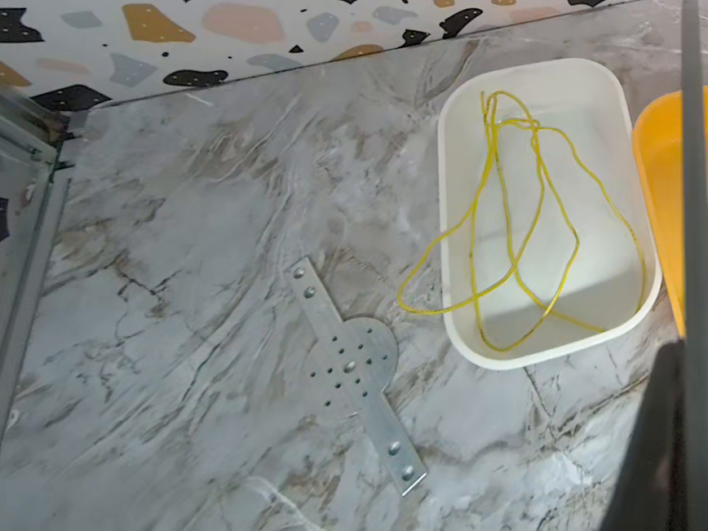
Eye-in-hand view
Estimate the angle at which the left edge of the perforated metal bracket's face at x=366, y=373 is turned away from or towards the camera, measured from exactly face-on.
21° away
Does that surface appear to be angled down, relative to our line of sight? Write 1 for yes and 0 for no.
0
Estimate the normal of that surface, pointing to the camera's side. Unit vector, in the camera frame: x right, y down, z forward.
x=-0.37, y=-0.30, z=-0.88
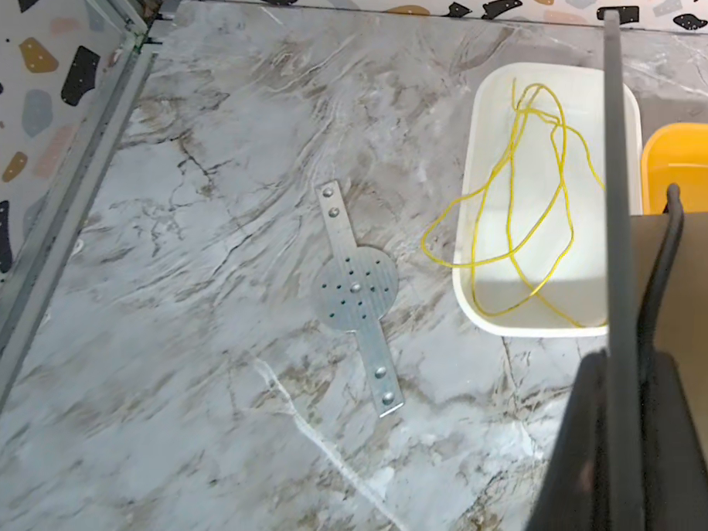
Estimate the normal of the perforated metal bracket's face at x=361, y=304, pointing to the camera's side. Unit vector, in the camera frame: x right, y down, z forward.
x=-0.20, y=-0.27, z=-0.94
